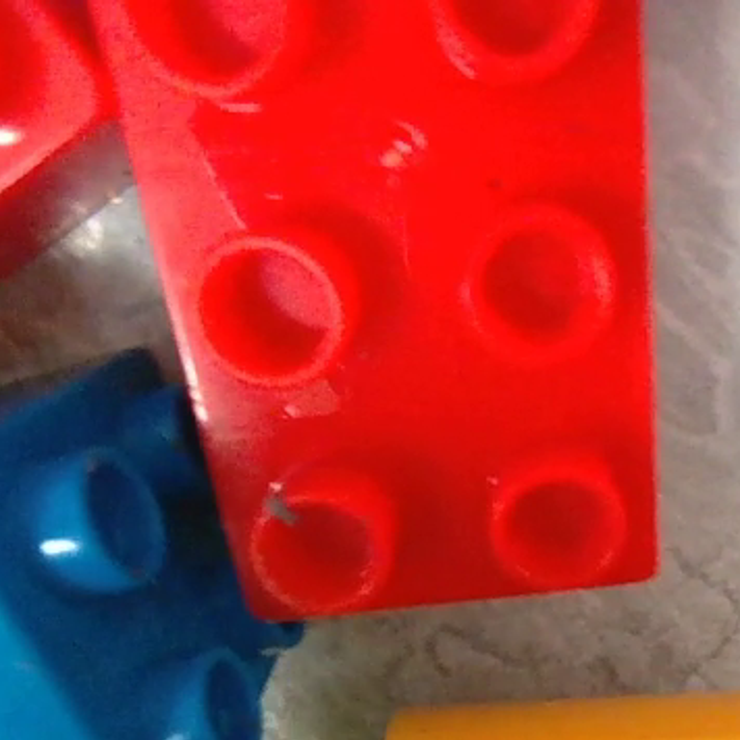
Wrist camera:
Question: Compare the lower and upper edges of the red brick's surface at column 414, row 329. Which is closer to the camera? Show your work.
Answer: Normal (right, down, forward): x=-0.16, y=0.22, z=-0.96
Result: upper

